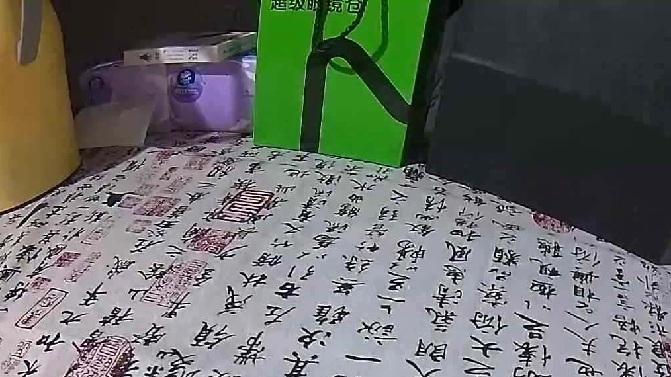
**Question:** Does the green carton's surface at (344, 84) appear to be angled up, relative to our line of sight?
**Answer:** No.

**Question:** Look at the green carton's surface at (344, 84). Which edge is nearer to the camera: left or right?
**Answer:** Right.

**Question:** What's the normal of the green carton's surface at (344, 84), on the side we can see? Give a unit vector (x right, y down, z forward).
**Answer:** (-0.35, 0.36, -0.86)

